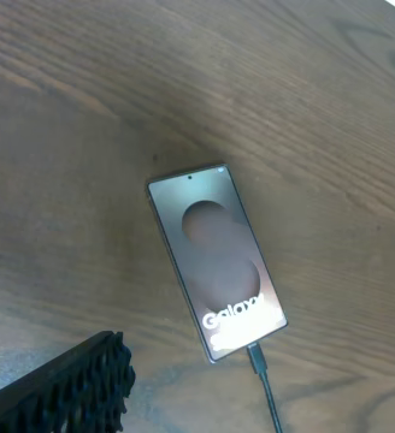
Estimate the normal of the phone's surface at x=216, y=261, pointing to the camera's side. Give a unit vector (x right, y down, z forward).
x=0.22, y=-0.25, z=-0.94

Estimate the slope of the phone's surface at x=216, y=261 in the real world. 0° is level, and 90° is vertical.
2 degrees

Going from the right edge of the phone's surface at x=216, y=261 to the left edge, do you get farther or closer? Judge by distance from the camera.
closer

